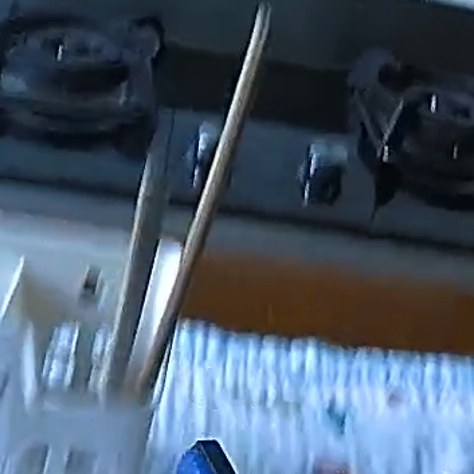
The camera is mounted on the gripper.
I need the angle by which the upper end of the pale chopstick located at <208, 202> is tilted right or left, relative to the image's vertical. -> 18 deg right
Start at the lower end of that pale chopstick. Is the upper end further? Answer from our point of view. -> nope
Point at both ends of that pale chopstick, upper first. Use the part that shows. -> <269, 5> and <138, 397>
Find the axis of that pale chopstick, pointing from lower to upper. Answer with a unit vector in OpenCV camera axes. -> (0.33, -0.91, -0.26)
